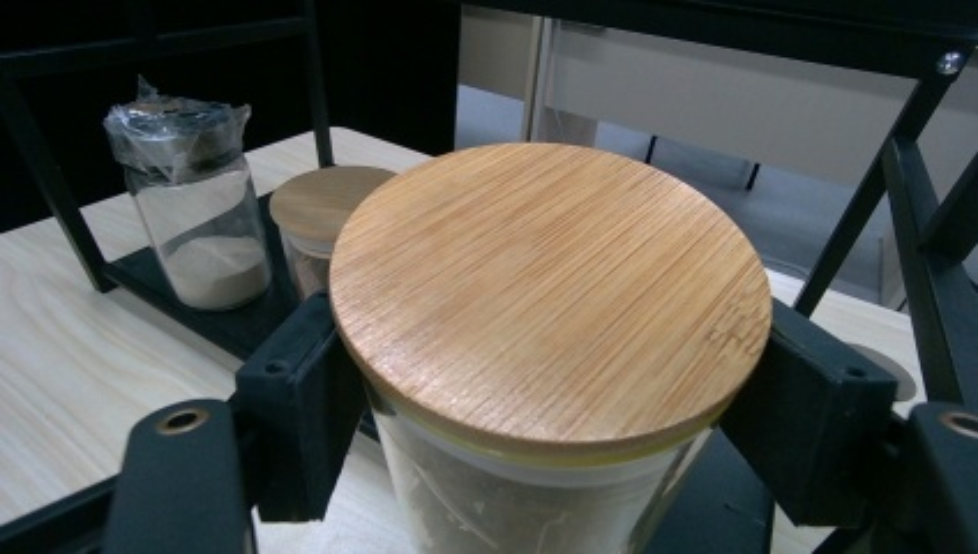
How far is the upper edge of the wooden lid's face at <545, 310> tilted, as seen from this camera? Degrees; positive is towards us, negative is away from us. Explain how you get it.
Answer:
Normal (right, down, forward): x=0.06, y=-0.73, z=-0.69
Result: -43
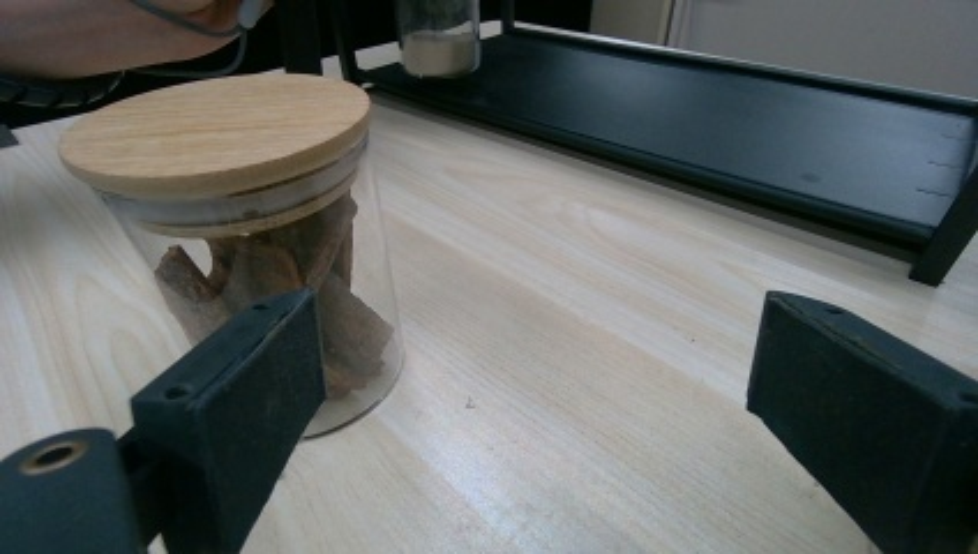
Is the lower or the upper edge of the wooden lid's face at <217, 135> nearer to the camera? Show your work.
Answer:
Normal (right, down, forward): x=-0.01, y=-0.79, z=-0.62
Result: The lower edge
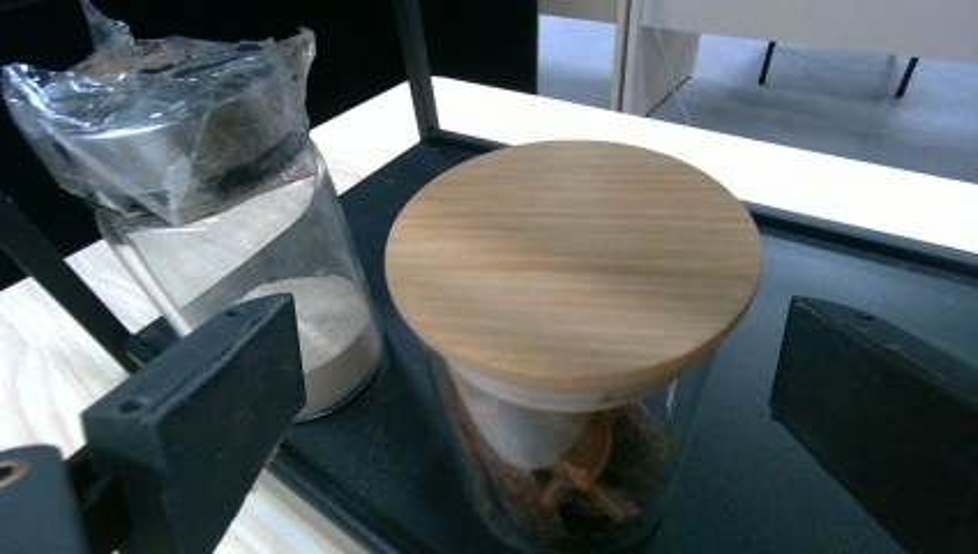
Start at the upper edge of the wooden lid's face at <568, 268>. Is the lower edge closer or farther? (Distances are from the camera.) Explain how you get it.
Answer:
Normal (right, down, forward): x=-0.10, y=-0.72, z=-0.69
Result: Closer
